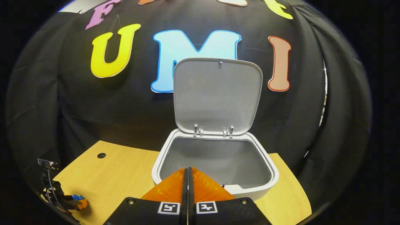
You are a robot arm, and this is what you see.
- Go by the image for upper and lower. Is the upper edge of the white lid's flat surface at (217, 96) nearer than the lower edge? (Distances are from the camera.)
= yep
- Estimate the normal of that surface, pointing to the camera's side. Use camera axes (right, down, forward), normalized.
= x=-0.03, y=0.48, z=-0.88
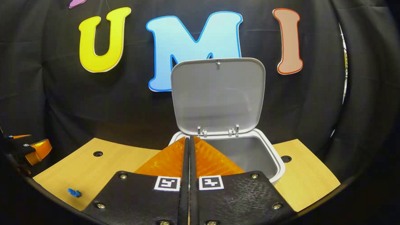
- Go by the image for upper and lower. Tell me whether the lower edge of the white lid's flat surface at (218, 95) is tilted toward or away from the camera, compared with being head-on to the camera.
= away
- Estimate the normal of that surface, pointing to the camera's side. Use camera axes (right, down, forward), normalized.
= x=-0.03, y=0.56, z=-0.83
